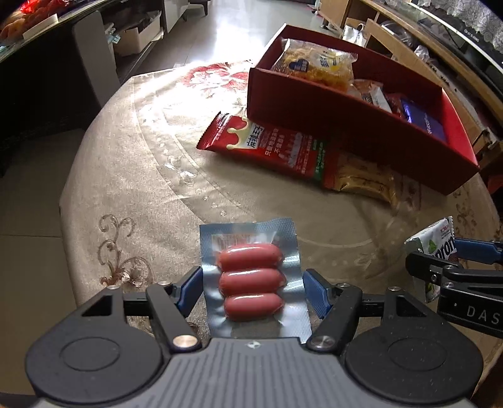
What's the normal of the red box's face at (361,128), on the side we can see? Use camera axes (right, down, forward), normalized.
[-0.28, 0.84, -0.47]
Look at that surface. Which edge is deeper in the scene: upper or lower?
Lower
